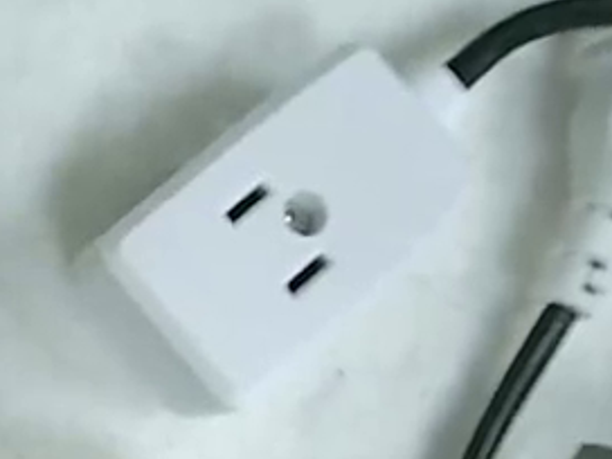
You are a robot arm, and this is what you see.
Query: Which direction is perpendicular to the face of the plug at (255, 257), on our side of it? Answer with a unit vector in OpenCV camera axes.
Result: x=0.40, y=-0.14, z=-0.90
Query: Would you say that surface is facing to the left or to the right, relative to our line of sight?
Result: Right.
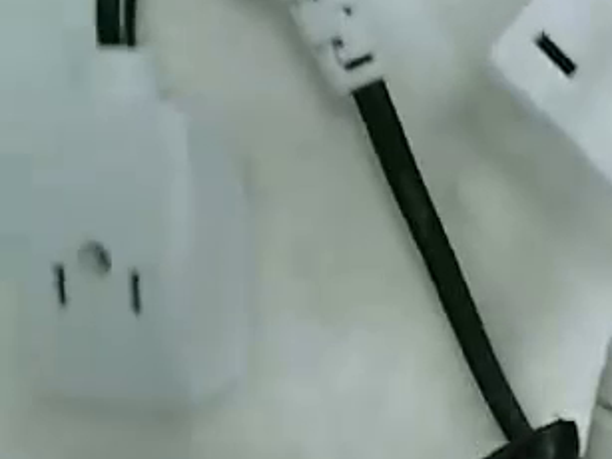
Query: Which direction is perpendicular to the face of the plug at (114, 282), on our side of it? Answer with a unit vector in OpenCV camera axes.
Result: x=-0.44, y=0.08, z=-0.90
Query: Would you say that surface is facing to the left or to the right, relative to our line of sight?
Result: Left.
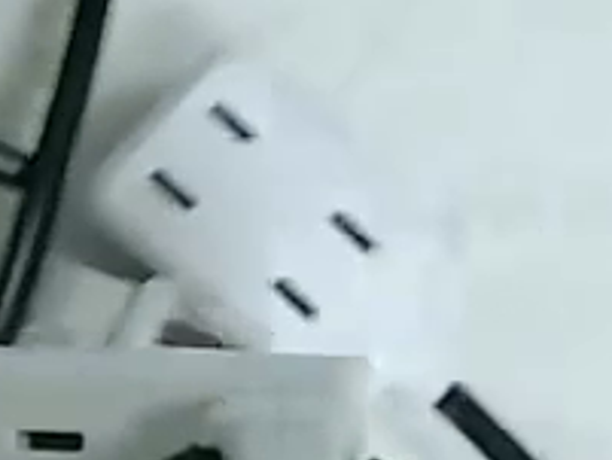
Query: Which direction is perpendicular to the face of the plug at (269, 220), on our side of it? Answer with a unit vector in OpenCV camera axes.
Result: x=0.18, y=-0.15, z=-0.97
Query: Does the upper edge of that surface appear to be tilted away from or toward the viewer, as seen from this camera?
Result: Away.
